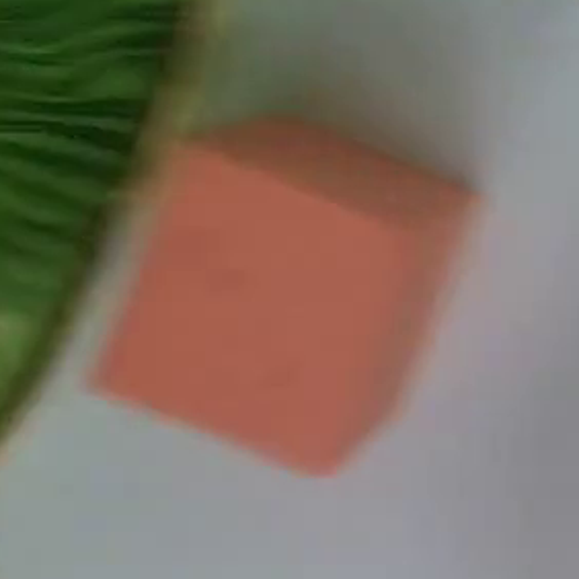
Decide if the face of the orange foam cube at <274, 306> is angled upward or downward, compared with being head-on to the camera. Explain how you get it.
Normal (right, down, forward): (-0.34, 0.13, -0.93)
Result: down

